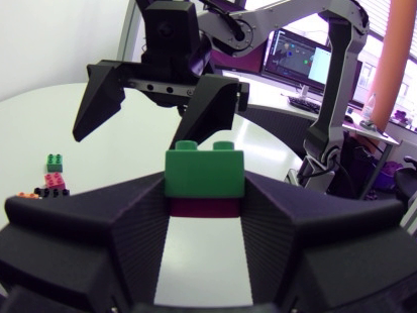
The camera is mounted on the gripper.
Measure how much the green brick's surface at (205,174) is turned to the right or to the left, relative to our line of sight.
0 degrees
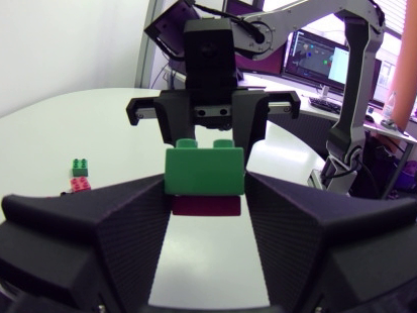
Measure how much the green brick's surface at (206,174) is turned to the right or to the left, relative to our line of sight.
left by 4 degrees
